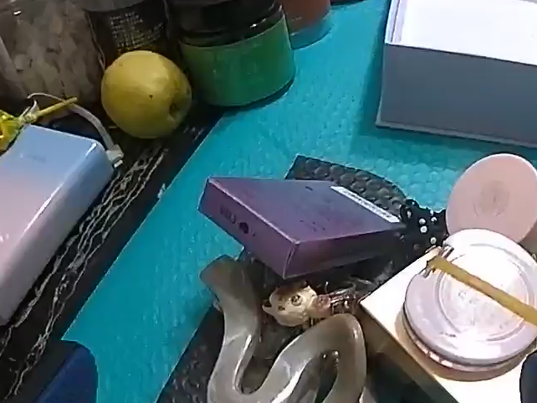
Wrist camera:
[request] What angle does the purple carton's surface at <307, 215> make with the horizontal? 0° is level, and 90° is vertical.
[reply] 38°
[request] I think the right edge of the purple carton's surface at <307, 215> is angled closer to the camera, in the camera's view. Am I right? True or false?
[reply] false
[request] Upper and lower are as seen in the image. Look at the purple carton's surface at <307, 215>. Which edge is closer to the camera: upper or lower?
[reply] the lower edge
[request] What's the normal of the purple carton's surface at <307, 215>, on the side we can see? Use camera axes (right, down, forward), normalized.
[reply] (0.37, -0.87, -0.34)
